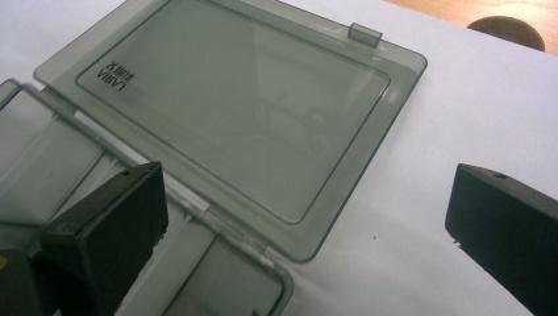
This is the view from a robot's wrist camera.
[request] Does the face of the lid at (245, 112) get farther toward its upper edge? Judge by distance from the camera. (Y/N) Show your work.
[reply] Normal (right, down, forward): x=-0.14, y=-0.33, z=-0.93
Result: Y
